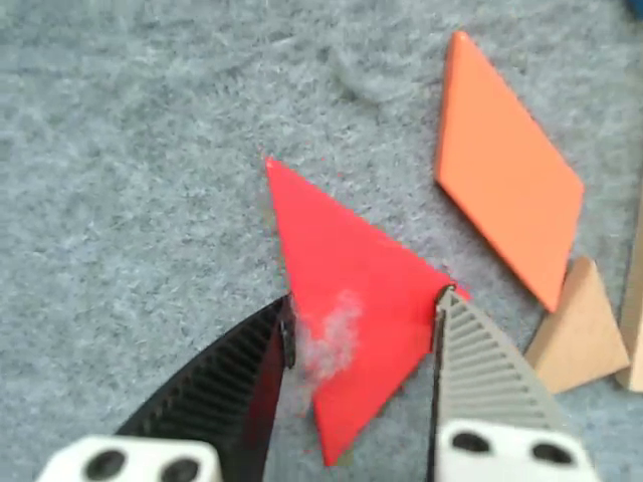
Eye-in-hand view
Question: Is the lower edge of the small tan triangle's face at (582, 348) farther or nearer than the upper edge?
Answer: farther

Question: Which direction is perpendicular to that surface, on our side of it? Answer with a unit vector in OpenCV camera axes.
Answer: x=0.03, y=0.27, z=-0.96

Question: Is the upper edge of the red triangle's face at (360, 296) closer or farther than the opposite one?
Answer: closer

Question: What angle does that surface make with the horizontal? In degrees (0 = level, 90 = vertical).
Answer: 2 deg

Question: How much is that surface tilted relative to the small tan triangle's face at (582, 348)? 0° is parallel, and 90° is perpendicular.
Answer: 3 deg

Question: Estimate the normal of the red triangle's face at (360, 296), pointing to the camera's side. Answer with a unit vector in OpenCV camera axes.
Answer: x=-0.01, y=0.28, z=-0.96

